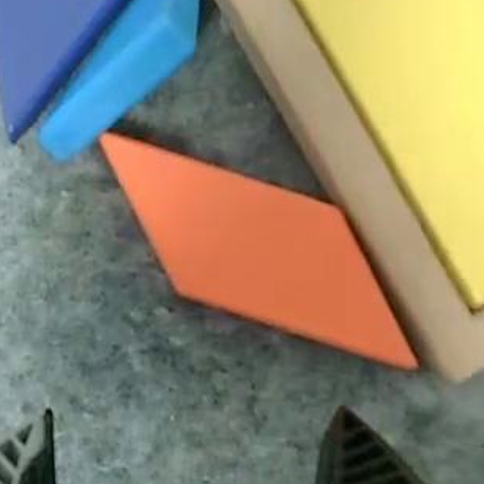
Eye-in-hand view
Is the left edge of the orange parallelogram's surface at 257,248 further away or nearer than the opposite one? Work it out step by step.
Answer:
Normal (right, down, forward): (0.13, -0.07, -0.99)
Result: nearer
